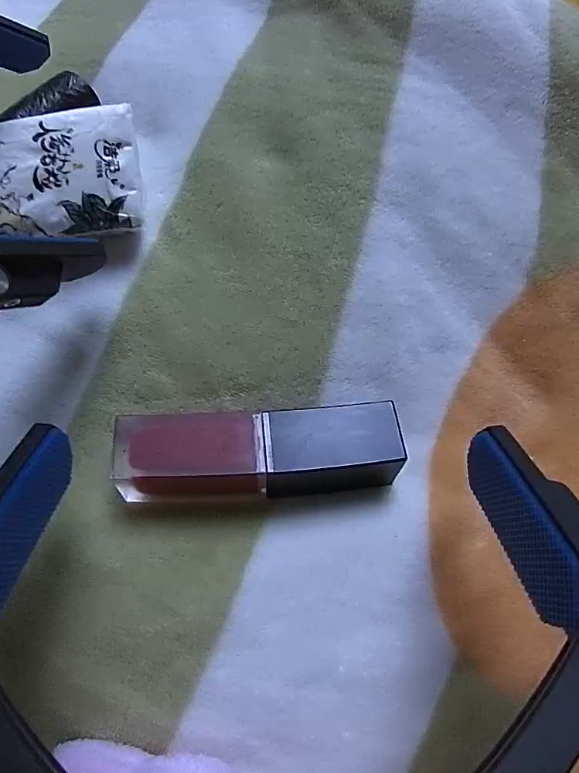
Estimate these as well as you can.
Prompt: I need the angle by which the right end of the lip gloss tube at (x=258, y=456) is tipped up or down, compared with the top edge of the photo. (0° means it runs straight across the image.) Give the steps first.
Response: Ends: right (x=404, y=440); left (x=110, y=460)
Result: Up by 4°

